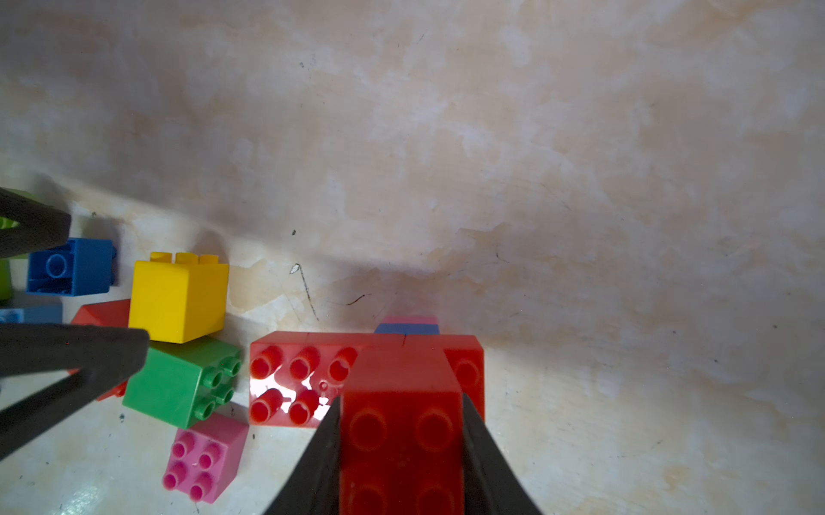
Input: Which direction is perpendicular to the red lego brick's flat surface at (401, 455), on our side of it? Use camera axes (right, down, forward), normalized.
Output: (-0.02, -0.11, -0.99)
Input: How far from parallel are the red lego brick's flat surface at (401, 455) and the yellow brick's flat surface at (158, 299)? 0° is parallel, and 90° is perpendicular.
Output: 7 degrees.
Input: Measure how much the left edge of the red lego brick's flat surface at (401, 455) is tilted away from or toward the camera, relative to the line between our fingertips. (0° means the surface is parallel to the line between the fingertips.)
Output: Away by 3 degrees.
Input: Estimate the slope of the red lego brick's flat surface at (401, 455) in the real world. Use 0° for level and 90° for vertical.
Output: 6 degrees.
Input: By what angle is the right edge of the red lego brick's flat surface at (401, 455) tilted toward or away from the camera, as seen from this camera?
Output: Toward by 4 degrees.
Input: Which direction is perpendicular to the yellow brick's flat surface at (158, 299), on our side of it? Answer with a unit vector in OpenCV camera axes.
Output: (-0.04, 0.00, -1.00)
